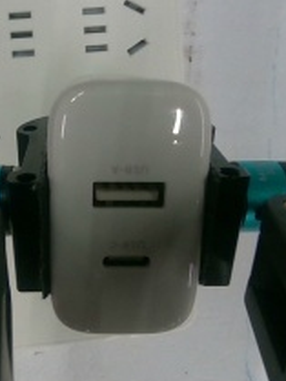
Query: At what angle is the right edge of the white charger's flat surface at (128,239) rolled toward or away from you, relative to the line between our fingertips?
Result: 2° toward me
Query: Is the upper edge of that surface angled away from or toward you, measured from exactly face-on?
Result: toward me
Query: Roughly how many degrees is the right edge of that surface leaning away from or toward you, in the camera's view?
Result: 5° away from me
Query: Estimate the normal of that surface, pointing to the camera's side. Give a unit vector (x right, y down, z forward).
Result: x=0.13, y=0.27, z=-0.96
